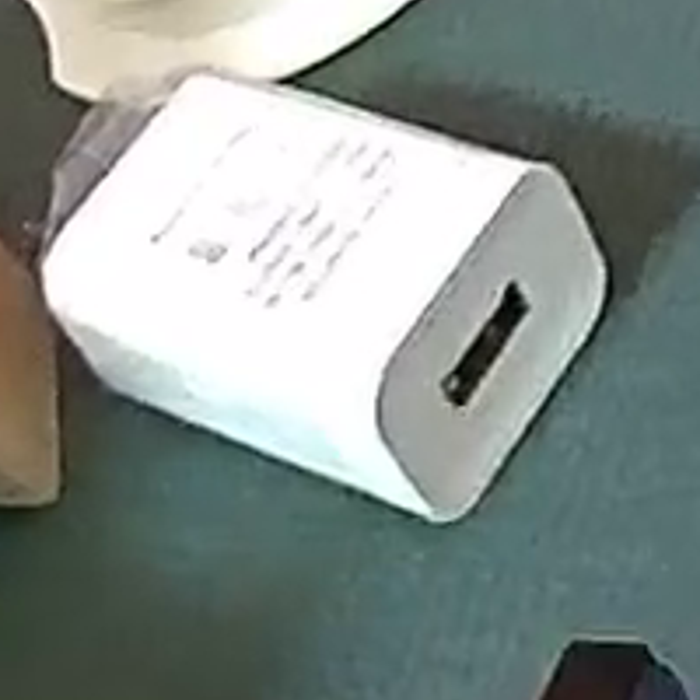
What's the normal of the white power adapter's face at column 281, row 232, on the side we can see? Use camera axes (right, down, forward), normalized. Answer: [-0.40, -0.57, -0.71]
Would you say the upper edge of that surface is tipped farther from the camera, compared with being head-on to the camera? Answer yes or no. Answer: Yes
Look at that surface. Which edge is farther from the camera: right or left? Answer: Left
